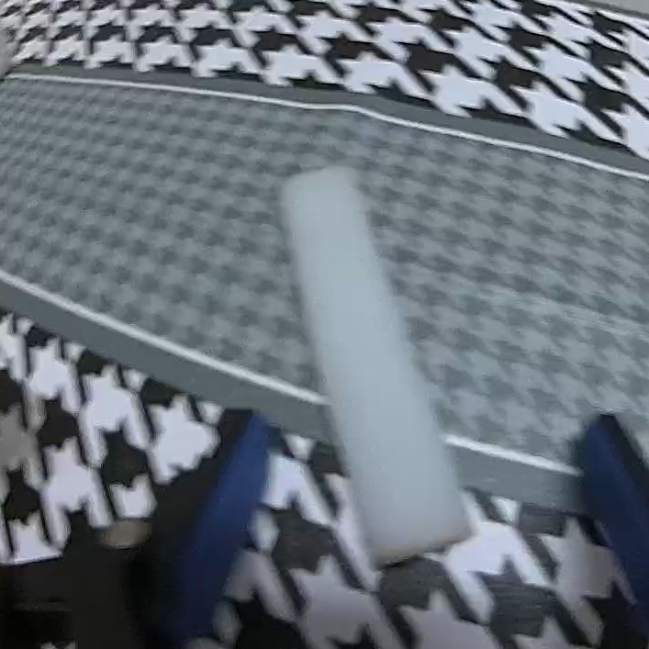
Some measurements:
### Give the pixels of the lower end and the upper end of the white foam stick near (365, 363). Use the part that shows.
(421, 553) and (316, 170)

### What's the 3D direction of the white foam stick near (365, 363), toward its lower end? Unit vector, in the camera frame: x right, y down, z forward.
x=0.19, y=0.83, z=-0.52

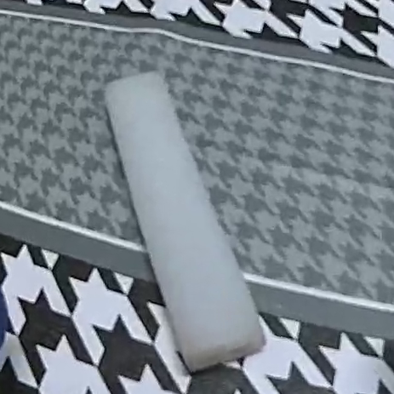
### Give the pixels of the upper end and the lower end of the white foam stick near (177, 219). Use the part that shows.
(128, 76) and (230, 360)

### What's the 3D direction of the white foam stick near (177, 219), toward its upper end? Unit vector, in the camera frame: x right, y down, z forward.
x=-0.30, y=-0.76, z=0.57

